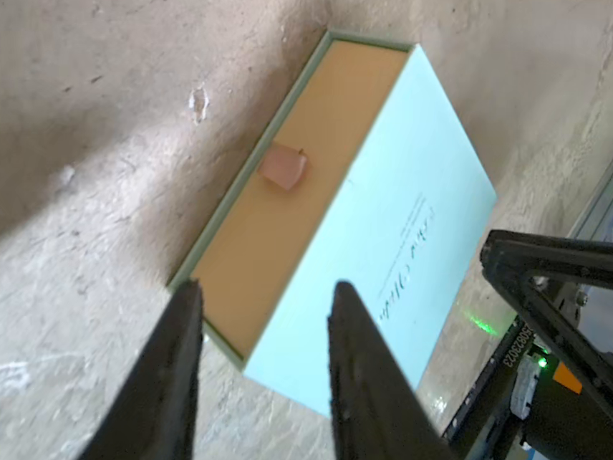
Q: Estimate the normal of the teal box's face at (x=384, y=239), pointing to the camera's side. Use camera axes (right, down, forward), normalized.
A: (0.70, 0.37, -0.61)
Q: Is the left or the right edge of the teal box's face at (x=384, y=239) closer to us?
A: The left edge.
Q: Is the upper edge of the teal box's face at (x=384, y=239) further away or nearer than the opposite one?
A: Nearer.
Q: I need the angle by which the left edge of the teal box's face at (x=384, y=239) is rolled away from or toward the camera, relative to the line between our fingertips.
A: Toward the camera by 41°.
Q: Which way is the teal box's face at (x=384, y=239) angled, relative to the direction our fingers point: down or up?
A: Up.
